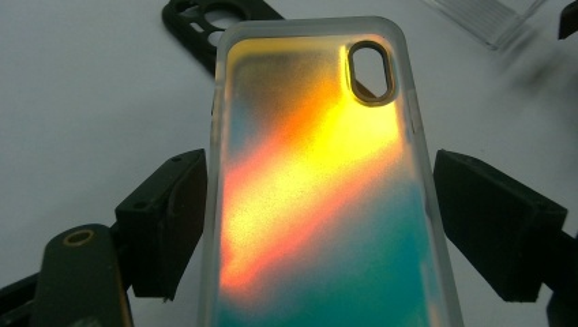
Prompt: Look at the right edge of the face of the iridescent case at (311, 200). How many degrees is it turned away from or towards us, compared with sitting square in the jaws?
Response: Towards us by 2°.

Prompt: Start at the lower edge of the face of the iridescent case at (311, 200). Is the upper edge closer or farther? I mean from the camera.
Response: Farther.

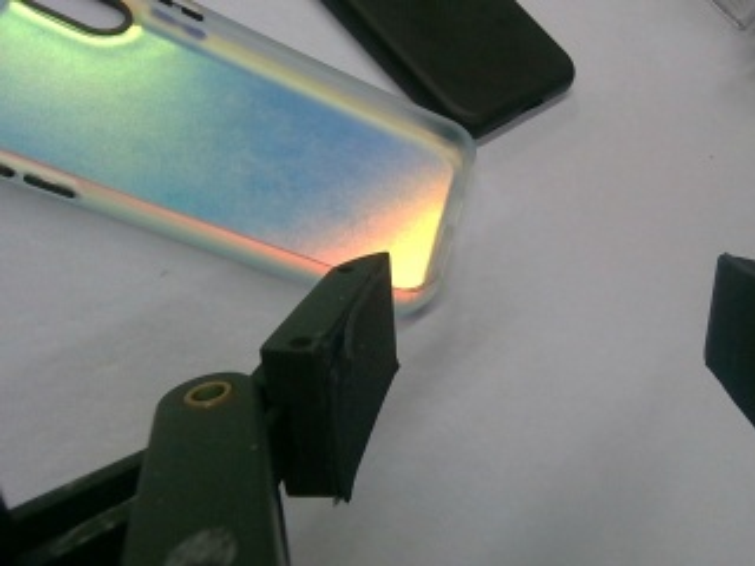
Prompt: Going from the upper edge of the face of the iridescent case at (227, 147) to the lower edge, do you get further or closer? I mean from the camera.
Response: Closer.

